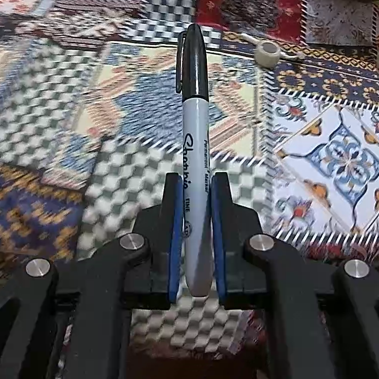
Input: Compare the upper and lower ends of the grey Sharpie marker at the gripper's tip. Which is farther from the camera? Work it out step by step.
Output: Ends: upper (191, 23); lower (200, 296)
Axis, lower to upper (right, down, forward): x=-0.02, y=-0.96, z=0.28
Result: Upper
